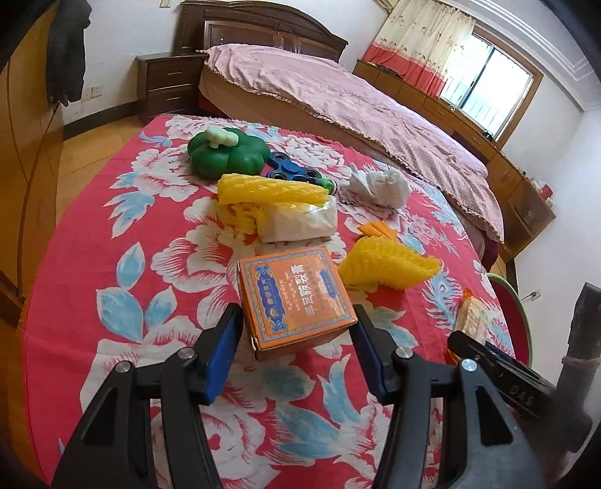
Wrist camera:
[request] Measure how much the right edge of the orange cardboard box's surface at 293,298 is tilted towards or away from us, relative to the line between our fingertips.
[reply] 7 deg away from us
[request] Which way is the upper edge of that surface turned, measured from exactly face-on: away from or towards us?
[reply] away from us
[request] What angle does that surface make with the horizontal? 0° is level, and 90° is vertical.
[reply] 11 deg
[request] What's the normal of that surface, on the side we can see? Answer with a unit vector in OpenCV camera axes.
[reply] (0.14, -0.57, -0.81)
